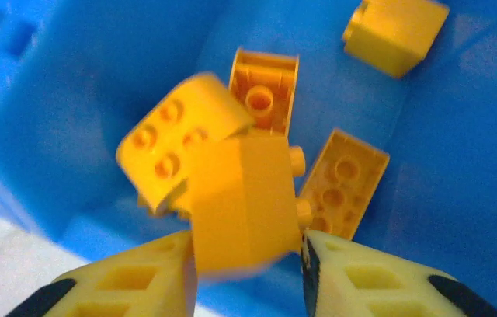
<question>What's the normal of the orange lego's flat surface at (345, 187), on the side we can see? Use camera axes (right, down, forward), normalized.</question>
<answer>x=-0.15, y=-0.14, z=-0.98</answer>
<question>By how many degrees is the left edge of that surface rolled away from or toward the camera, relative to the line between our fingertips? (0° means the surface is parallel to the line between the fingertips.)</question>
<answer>9° away from the camera.</answer>
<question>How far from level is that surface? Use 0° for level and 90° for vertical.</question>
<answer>7°.</answer>
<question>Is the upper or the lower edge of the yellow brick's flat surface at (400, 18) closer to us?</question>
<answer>The lower edge.</answer>
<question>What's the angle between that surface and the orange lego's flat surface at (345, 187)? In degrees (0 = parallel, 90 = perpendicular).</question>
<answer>6°.</answer>
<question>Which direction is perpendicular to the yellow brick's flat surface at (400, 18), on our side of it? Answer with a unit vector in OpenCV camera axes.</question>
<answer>x=-0.06, y=-0.14, z=-0.99</answer>
